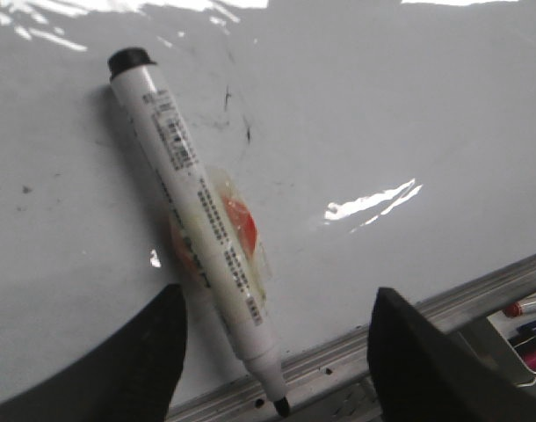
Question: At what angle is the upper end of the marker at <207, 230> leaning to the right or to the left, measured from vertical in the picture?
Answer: 24 deg to the left

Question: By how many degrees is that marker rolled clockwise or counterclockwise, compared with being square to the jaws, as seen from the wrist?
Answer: 25 deg counterclockwise

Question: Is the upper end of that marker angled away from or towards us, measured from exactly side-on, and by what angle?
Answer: 11 deg towards us

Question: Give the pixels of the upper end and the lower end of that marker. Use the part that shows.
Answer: <125, 49> and <289, 414>

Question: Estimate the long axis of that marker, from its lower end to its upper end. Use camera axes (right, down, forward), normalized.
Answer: x=-0.39, y=-0.91, z=-0.17

